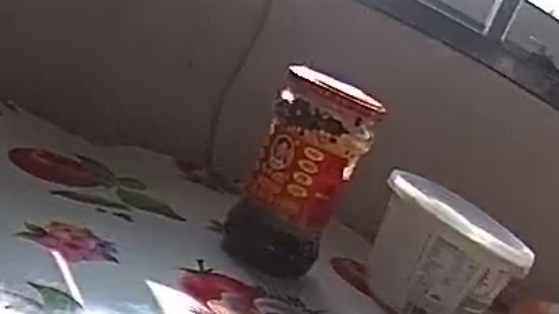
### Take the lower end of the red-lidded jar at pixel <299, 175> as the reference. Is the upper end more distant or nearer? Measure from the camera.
Nearer

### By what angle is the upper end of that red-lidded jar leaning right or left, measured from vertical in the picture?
Right by 23°

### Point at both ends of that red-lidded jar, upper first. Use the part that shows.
<339, 81> and <258, 270>

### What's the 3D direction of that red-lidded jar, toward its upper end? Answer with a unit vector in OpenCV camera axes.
x=0.38, y=-0.90, z=-0.22

